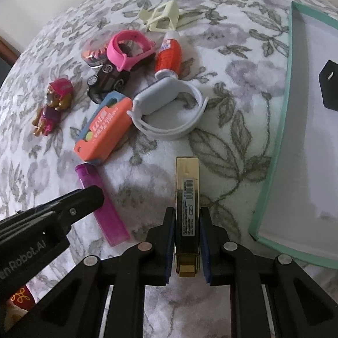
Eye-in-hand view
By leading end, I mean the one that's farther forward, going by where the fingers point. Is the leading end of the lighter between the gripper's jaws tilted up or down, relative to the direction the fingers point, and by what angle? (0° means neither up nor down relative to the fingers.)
68° up

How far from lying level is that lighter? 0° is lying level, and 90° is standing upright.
4°

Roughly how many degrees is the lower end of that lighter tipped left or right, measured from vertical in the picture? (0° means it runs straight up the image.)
0°

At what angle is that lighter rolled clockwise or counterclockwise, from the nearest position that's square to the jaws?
0°

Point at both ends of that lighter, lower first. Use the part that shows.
(187, 276) and (188, 156)

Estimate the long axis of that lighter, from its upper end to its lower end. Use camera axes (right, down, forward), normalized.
[-0.02, 0.99, -0.11]

